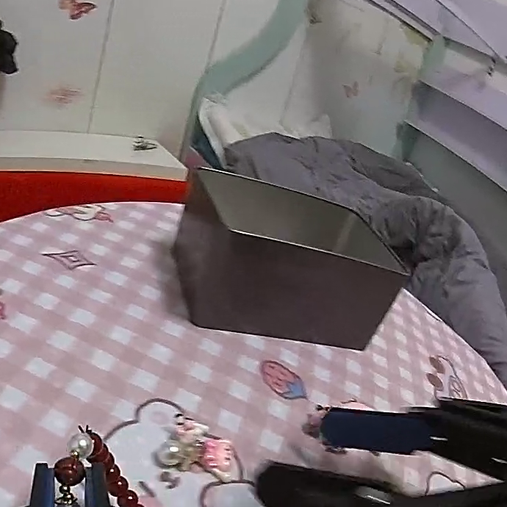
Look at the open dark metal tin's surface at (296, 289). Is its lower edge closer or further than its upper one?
further
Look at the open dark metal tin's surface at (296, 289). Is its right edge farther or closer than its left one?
farther
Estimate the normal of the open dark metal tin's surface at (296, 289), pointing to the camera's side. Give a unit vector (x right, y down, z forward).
[0.28, 0.53, -0.80]
